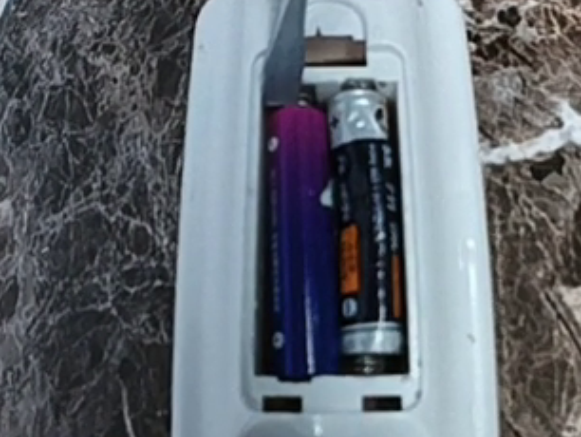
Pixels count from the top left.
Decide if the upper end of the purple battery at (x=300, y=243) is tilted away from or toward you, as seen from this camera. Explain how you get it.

Ends: upper (x=294, y=107); lower (x=306, y=379)
Axis, lower to upper (right, down, forward): [-0.04, -0.95, 0.30]
Result: Away from me.

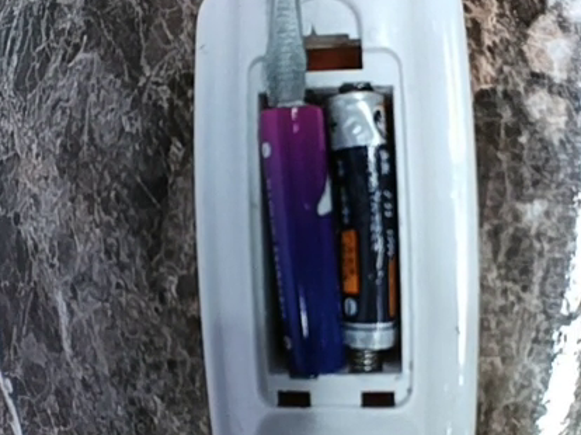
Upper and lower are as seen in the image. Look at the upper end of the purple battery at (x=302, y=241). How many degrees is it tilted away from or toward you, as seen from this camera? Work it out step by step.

Ends: upper (x=291, y=106); lower (x=316, y=376)
Axis, lower to upper (right, down, forward): [-0.09, -1.00, -0.02]
Result: 4 degrees toward me.

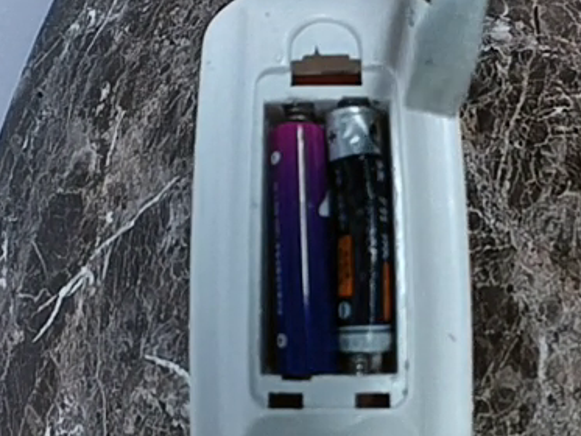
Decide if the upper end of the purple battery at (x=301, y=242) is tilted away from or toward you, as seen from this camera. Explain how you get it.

Ends: upper (x=297, y=106); lower (x=305, y=377)
Axis, lower to upper (right, down, forward): [-0.03, -0.98, 0.20]
Result: Away from me.

